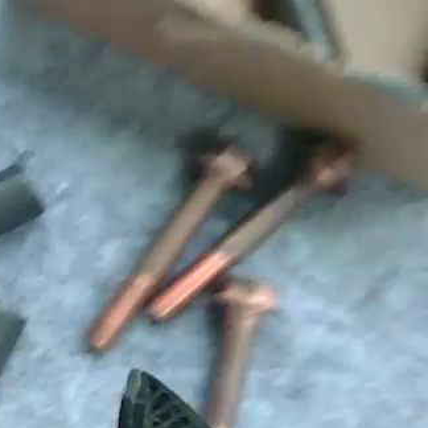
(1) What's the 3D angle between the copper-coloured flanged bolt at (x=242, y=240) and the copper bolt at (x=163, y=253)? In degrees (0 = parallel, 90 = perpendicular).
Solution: 14°
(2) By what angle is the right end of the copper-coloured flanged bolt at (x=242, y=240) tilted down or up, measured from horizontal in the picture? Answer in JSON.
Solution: {"direction": "up", "degrees": 39}
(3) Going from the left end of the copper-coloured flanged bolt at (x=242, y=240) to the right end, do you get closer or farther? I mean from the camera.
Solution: Farther
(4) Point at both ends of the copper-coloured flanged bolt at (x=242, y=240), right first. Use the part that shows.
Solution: (x=346, y=155) and (x=150, y=316)
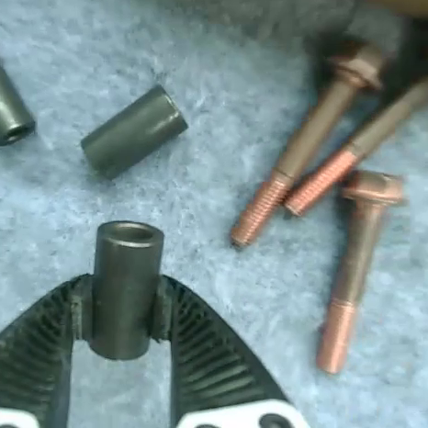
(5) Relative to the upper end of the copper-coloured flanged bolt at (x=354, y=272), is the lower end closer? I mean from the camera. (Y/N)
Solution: N
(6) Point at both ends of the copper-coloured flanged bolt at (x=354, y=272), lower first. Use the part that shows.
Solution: (x=328, y=372) and (x=379, y=173)
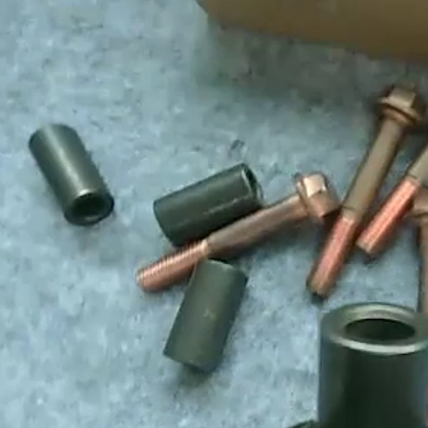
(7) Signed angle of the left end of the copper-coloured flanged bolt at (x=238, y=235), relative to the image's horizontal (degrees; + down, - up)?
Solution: 26
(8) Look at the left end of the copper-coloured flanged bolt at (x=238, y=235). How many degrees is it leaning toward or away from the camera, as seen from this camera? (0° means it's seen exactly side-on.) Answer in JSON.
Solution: {"direction": "away", "degrees": 18}
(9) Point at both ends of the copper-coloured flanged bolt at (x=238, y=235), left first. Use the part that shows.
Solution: (x=138, y=283) and (x=333, y=189)
